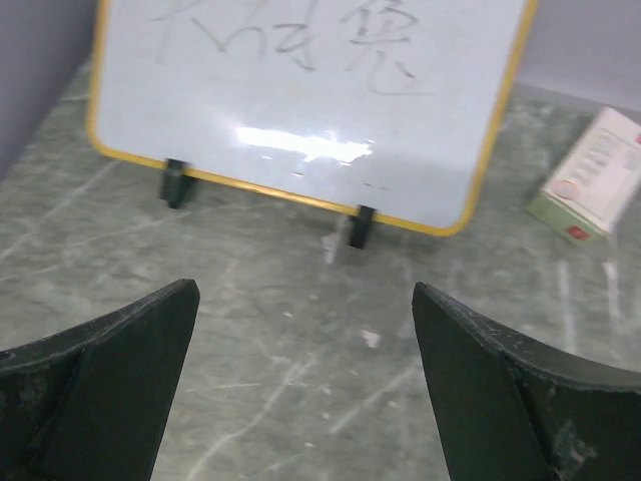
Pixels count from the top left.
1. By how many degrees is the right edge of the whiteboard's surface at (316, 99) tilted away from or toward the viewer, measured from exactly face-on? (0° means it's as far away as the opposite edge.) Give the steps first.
Normal (right, down, forward): x=-0.08, y=0.17, z=-0.98
Result: toward by 5°
